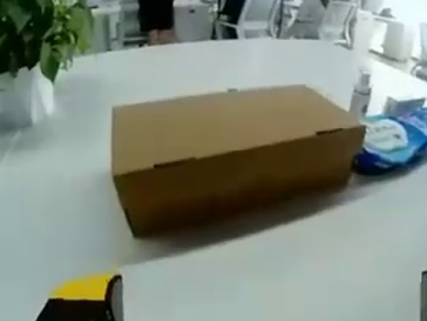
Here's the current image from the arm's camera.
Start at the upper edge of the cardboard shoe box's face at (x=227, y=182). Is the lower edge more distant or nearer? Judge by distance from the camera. More distant.
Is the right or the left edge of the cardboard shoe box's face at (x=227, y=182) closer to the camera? The left edge.
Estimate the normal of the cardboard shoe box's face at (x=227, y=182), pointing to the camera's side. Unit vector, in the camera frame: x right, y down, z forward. (0.28, 0.54, -0.80)
